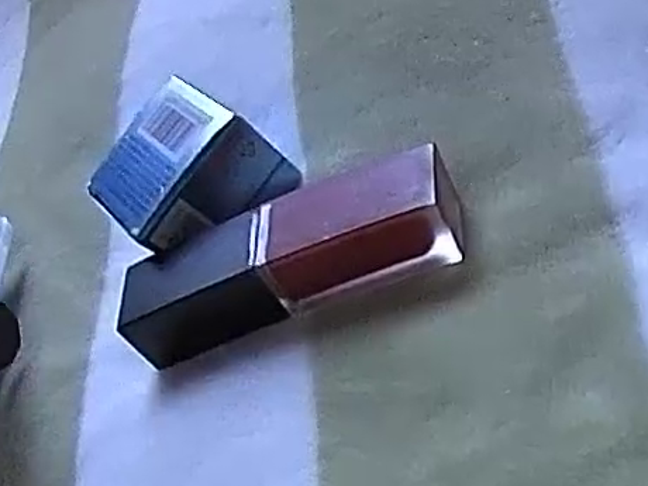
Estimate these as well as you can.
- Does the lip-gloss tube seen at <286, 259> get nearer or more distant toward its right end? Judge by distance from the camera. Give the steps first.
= Ends: right <459, 199>; left <120, 332>
Axis, left to right (right, down, forward): (0.90, -0.29, -0.32)
Result: nearer
